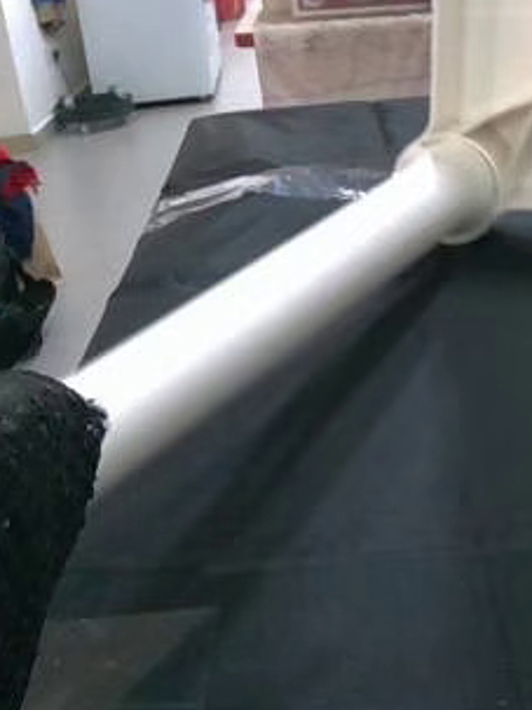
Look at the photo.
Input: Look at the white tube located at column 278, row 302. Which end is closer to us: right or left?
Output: left
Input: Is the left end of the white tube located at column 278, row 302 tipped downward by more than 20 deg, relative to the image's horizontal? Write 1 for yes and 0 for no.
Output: 1
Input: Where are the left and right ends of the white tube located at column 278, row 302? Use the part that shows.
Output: column 65, row 446 and column 488, row 160
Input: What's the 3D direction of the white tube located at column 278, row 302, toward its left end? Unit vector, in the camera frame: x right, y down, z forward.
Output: x=-0.60, y=0.44, z=-0.66
